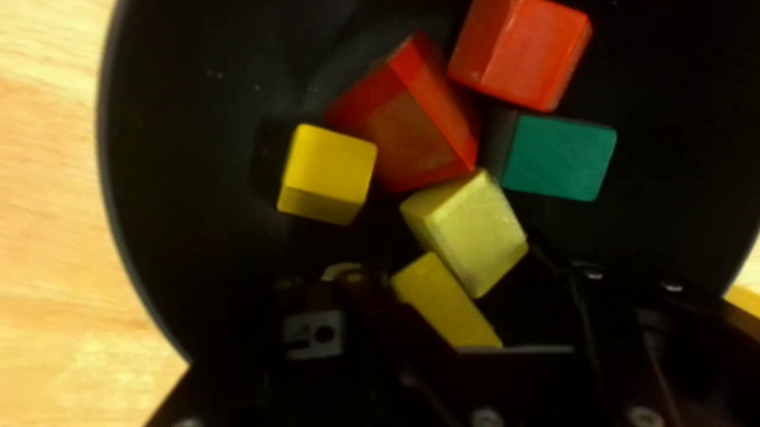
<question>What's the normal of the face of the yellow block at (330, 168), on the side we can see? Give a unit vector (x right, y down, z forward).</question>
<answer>[0.24, 0.13, -0.96]</answer>
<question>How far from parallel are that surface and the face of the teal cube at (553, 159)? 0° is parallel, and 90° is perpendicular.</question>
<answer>23 deg</answer>
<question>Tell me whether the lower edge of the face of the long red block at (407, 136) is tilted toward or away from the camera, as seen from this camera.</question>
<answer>away</answer>
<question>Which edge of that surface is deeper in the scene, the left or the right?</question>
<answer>left</answer>
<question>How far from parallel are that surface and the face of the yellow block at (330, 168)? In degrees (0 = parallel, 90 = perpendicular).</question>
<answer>48 deg</answer>
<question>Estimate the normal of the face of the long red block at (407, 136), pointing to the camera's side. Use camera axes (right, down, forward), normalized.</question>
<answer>[-0.34, 0.63, -0.70]</answer>
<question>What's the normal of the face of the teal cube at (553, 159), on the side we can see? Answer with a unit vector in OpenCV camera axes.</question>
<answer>[-0.09, 0.34, -0.93]</answer>
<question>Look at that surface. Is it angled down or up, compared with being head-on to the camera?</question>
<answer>down</answer>
